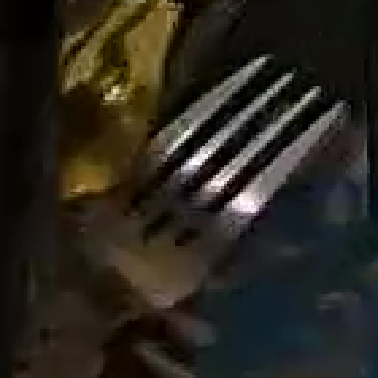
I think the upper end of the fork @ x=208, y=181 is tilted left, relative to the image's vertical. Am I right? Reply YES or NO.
NO
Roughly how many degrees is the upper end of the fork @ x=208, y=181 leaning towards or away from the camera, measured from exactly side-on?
4° towards the camera.
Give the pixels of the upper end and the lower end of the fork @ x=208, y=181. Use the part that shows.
x=297, y=69 and x=118, y=290
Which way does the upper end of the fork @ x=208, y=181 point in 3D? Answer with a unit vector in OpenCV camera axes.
(0.58, -0.81, -0.08)
